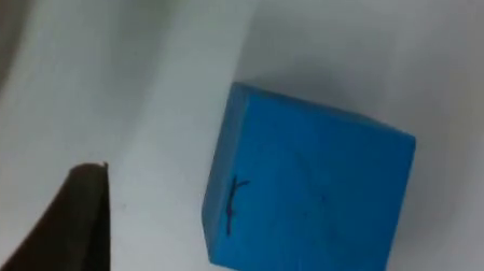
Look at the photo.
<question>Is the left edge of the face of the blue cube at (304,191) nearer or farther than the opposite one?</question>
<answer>Nearer</answer>
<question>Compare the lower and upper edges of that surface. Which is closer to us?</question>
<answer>Upper</answer>
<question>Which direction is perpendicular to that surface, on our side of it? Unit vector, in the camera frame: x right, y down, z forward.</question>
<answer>x=0.09, y=0.14, z=-0.99</answer>
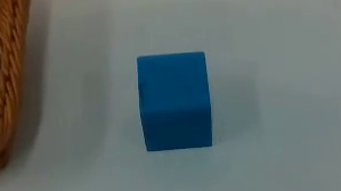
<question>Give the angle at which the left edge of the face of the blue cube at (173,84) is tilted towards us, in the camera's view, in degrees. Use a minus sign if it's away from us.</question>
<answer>-6</answer>
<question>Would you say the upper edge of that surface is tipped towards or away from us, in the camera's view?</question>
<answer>Away</answer>
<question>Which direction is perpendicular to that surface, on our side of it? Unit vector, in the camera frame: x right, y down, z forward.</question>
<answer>x=-0.08, y=-0.61, z=-0.78</answer>
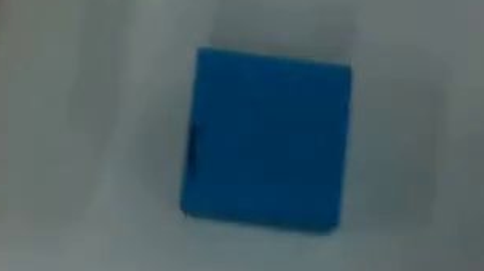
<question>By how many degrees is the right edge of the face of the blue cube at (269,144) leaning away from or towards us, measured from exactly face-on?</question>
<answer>2 deg away</answer>
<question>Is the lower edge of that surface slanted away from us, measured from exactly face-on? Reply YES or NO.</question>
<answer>NO</answer>
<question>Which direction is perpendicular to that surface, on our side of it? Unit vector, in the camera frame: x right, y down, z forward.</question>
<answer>x=0.01, y=-0.15, z=-0.99</answer>
